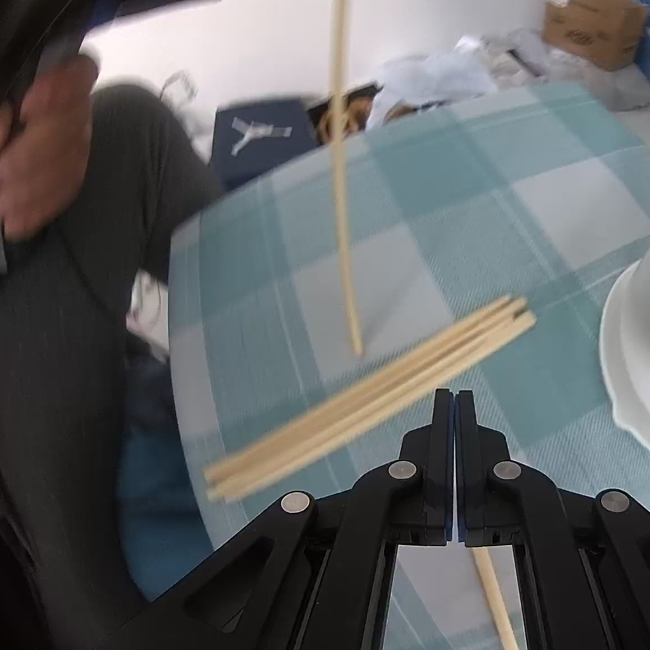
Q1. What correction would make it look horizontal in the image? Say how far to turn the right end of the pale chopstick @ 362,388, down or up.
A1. Turn it down by 31 degrees.

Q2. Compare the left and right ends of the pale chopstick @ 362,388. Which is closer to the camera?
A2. Right.

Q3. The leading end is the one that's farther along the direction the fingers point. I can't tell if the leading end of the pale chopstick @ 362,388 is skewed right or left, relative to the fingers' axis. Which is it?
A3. Right.

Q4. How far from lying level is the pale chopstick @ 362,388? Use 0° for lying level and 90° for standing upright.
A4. 1 degree.

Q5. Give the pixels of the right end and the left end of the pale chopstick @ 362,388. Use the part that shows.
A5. 519,292 and 205,478

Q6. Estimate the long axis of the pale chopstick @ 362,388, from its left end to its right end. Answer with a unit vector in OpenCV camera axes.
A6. x=0.85, y=-0.50, z=-0.15

